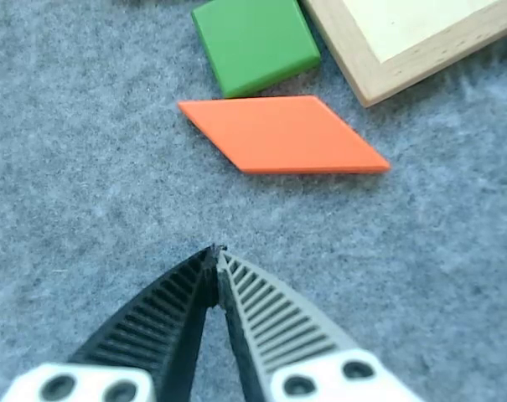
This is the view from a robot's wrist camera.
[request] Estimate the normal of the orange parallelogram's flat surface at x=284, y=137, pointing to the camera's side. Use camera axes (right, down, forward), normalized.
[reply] (-0.19, -0.04, -0.98)
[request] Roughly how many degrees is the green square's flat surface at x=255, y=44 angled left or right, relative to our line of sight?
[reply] 12° left
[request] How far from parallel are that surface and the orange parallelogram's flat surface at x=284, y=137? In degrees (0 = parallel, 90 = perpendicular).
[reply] 2°
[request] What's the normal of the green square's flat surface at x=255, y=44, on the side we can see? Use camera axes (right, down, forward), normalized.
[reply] (-0.19, -0.01, -0.98)
